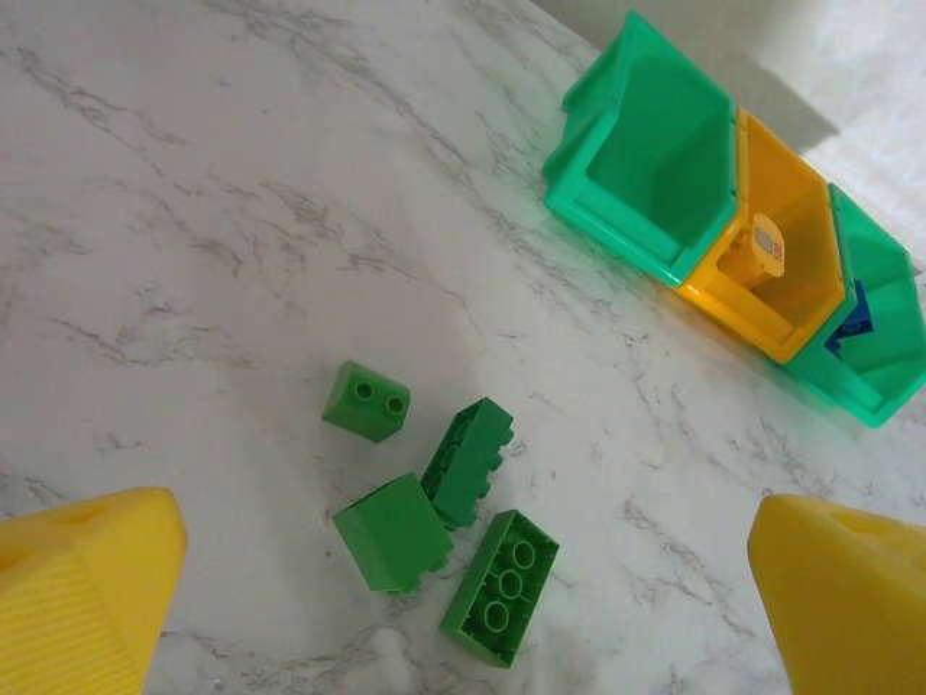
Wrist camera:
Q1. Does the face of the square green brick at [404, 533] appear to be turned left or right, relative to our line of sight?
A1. right

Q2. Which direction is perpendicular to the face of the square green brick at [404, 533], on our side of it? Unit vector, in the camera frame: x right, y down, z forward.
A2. [0.47, -0.37, -0.80]

